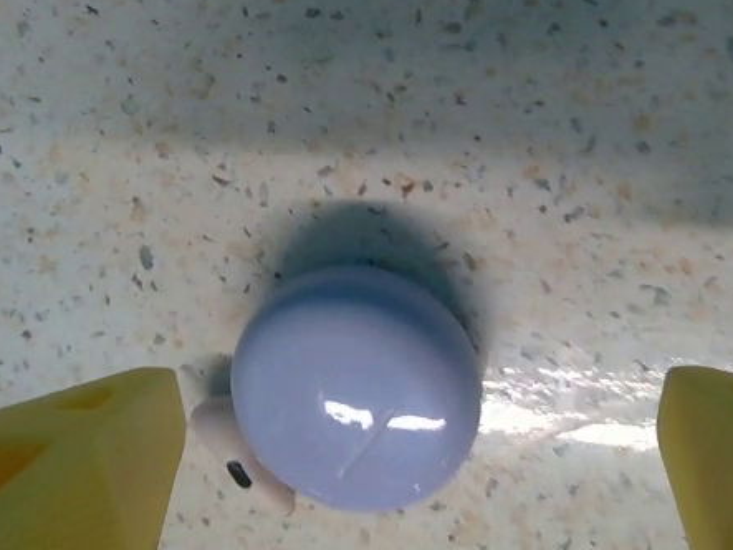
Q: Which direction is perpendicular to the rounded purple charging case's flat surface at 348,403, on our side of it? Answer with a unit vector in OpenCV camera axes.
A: (-0.27, 0.32, -0.91)
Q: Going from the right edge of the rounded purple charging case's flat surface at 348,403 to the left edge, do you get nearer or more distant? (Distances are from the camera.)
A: More distant
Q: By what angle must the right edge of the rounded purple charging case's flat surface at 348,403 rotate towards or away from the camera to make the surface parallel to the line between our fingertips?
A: Turn it 11 deg away from the camera
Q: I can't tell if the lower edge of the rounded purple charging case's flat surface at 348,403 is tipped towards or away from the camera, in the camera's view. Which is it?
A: Away from the camera
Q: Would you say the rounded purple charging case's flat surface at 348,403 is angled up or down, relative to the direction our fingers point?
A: Up
